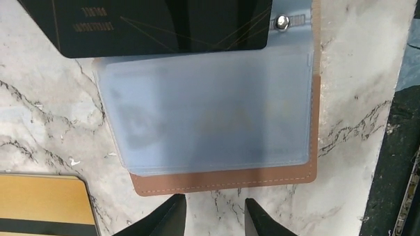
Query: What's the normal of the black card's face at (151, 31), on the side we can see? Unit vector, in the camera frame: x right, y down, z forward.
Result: (-0.04, 0.83, -0.56)
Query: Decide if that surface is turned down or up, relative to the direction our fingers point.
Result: Down
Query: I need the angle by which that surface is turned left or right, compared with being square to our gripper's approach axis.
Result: Left by 1 degree
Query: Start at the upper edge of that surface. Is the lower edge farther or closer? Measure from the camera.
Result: Farther
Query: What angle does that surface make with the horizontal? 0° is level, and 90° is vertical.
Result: 37 degrees
